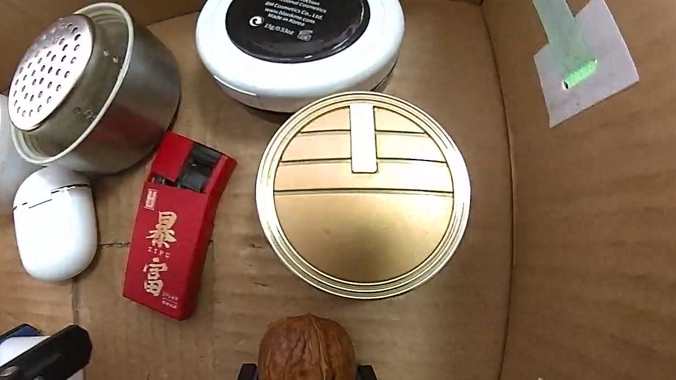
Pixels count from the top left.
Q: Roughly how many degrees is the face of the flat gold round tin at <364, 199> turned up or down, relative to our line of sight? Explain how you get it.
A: Normal (right, down, forward): (-0.03, -0.19, -0.98)
Result: up by 9 degrees
